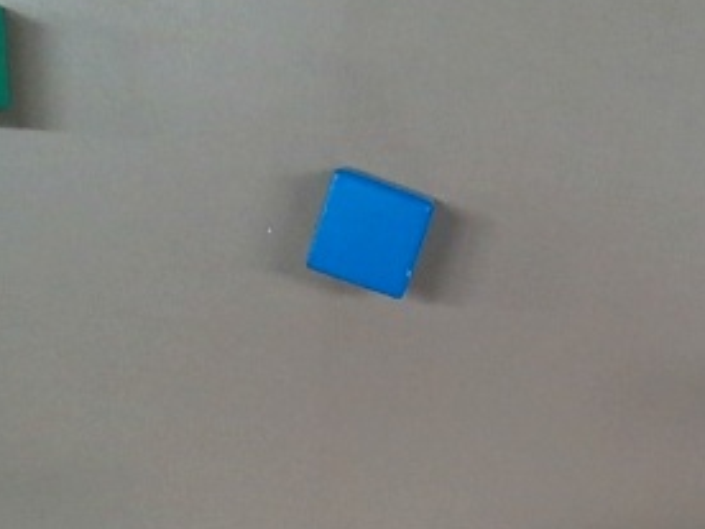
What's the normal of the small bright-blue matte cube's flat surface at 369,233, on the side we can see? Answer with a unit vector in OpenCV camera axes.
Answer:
[-0.10, 0.11, -0.99]
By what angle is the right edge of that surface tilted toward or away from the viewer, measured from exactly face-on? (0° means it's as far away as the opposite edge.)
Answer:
5 degrees toward
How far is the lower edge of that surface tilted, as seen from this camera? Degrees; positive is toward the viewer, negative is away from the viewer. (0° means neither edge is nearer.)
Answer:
-5
